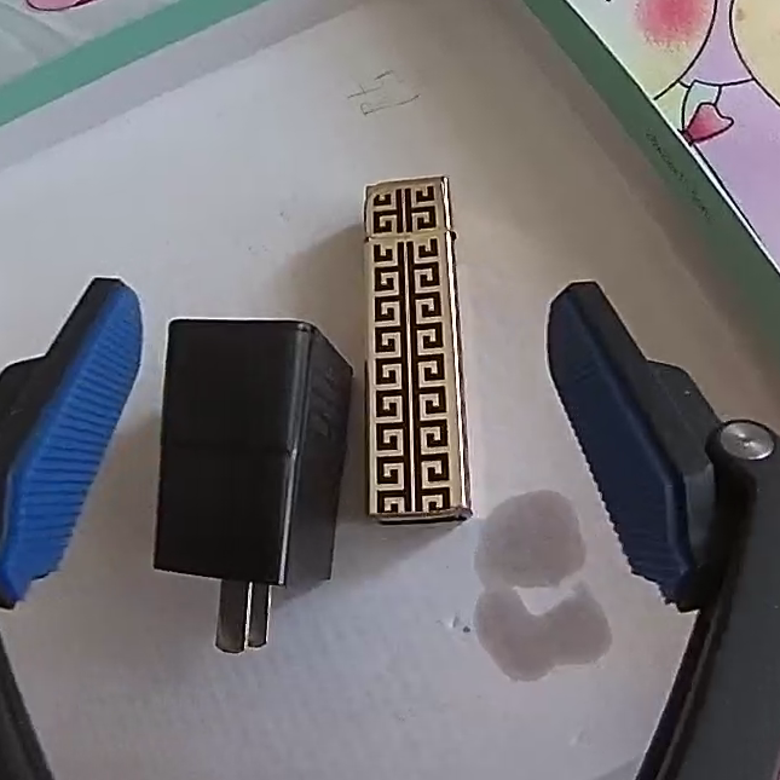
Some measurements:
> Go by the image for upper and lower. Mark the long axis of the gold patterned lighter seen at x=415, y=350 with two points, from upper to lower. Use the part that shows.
x=408, y=178 and x=419, y=521
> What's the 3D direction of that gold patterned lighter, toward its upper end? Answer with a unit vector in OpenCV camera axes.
(-0.02, -0.96, 0.27)
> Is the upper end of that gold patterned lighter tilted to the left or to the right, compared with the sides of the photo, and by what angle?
2° left
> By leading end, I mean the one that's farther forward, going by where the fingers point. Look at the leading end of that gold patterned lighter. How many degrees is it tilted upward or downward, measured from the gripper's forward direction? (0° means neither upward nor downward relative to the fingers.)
37° up
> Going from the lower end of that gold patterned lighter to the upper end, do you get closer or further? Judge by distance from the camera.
further
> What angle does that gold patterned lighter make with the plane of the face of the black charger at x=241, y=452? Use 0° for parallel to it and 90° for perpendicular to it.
7°
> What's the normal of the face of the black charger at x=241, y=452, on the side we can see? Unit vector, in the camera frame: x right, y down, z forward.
(-0.14, -0.15, -0.98)
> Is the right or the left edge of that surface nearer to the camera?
right
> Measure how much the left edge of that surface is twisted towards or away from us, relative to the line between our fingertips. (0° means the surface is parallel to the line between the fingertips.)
12° away
